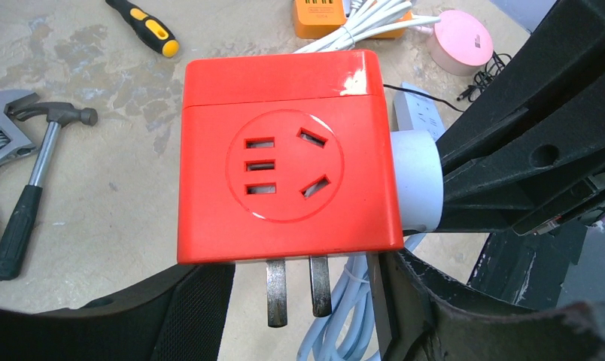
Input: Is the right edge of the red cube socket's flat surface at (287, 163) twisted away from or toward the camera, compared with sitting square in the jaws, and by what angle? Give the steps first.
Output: Normal (right, down, forward): (-0.05, -0.26, -0.97)
Line between the fingertips: (1.00, 0.01, -0.05)
Result: 0°
